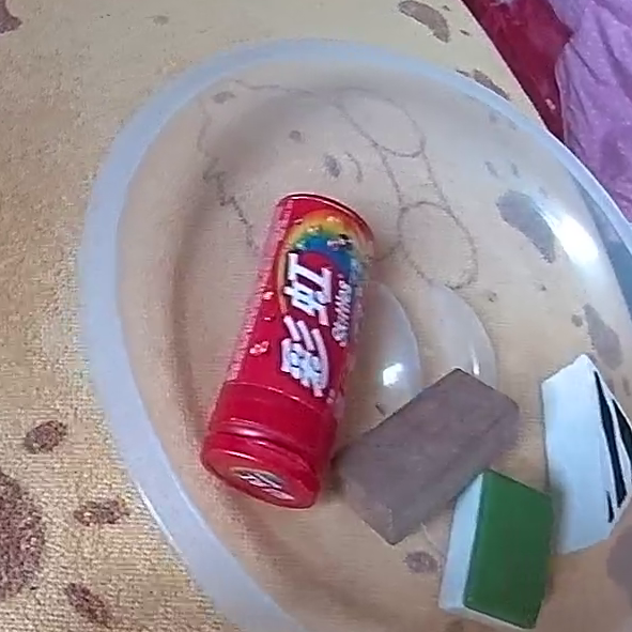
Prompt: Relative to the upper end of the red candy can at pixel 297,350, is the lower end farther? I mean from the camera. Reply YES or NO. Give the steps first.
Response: Ends: lower 253,499; upper 330,198
Axis, upper to lower (right, down, forward): [-0.23, 0.83, -0.51]
Result: NO

